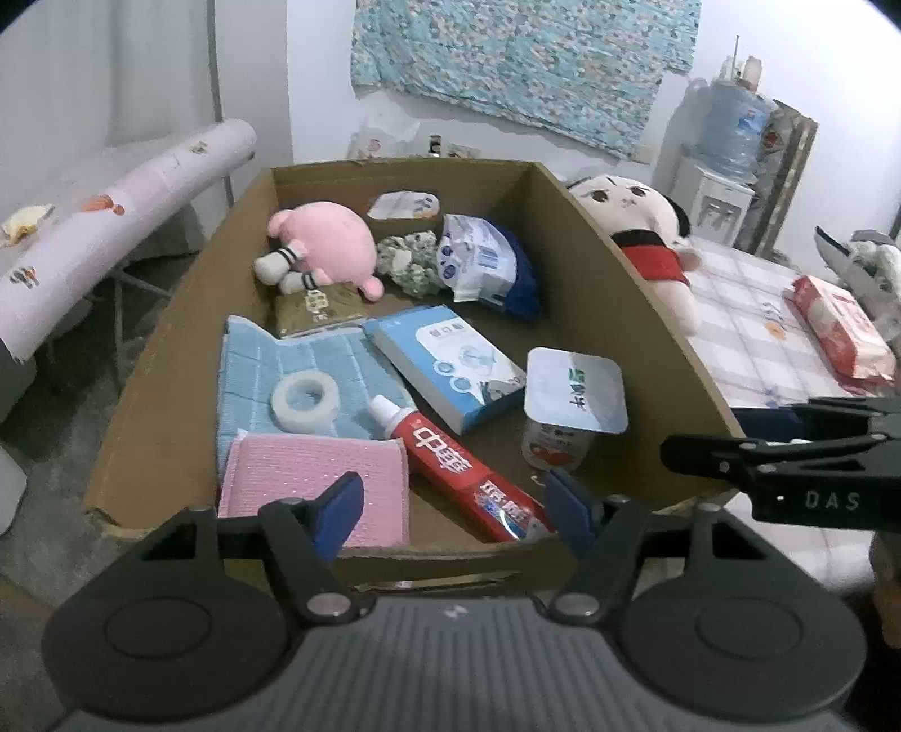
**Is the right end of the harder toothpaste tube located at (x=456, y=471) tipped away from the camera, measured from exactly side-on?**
No

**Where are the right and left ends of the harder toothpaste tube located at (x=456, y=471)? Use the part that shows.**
(x=540, y=543) and (x=374, y=397)

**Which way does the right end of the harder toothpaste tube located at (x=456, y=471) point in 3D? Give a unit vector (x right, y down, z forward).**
x=0.71, y=0.55, z=-0.43

